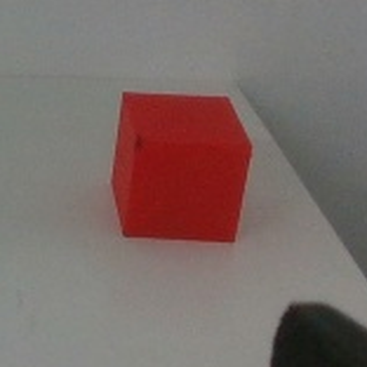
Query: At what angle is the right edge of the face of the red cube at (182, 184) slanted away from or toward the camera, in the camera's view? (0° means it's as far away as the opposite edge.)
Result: 9° away
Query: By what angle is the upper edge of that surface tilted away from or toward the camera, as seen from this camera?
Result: 32° toward
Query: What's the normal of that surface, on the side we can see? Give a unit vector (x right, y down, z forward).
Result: [0.13, 0.53, -0.84]
